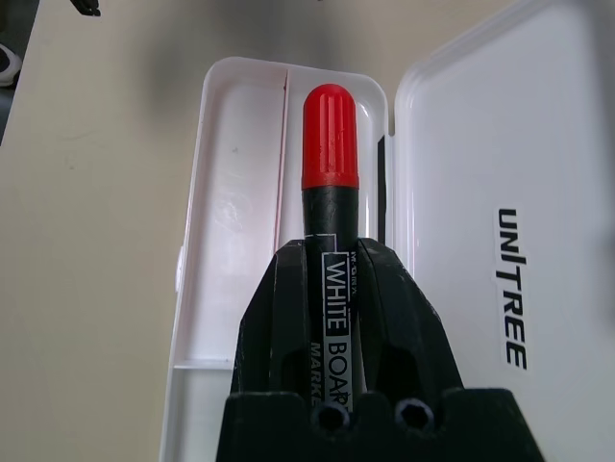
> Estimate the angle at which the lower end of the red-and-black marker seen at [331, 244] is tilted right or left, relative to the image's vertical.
1 deg right
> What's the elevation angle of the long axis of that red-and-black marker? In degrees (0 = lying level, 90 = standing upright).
3 deg
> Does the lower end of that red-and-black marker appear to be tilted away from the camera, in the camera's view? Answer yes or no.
No
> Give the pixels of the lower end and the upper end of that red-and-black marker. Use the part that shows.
[332, 410] and [329, 84]
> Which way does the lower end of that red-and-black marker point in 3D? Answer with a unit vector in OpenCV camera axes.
x=0.00, y=0.99, z=-0.17
